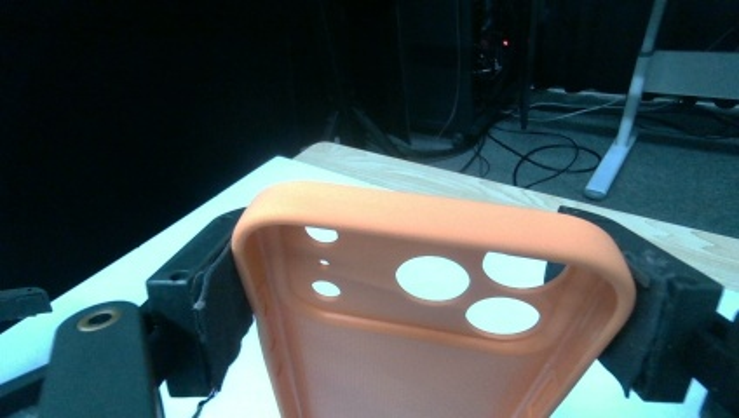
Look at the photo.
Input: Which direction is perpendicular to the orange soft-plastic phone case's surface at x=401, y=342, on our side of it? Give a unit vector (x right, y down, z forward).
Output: x=-0.16, y=0.52, z=-0.84
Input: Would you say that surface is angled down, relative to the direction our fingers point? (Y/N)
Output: Y
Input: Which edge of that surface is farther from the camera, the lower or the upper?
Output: Lower.
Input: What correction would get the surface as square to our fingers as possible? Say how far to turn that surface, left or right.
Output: Turn it 10° right.
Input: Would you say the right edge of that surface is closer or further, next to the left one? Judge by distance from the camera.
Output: Closer.
